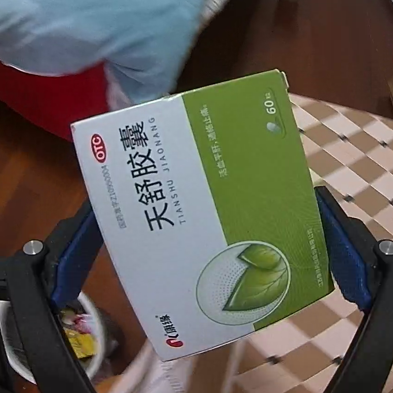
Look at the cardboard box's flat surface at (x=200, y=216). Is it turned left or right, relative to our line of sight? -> Right.
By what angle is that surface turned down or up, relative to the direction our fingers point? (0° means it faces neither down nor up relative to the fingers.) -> 24 degrees up.
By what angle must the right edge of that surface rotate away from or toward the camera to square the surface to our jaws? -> Turn it 10 degrees toward the camera.
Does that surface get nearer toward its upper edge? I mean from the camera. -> Yes.
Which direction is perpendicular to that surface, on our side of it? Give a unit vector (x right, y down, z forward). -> (0.14, 0.15, -0.98)
